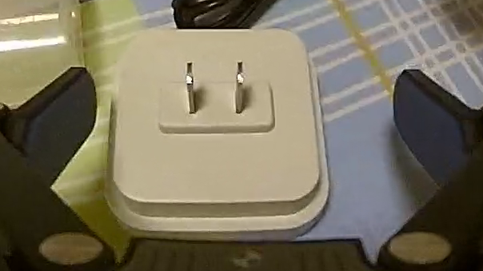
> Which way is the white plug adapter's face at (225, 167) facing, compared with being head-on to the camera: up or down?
Up
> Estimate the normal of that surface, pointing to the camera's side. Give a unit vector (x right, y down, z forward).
x=0.01, y=-0.38, z=-0.92
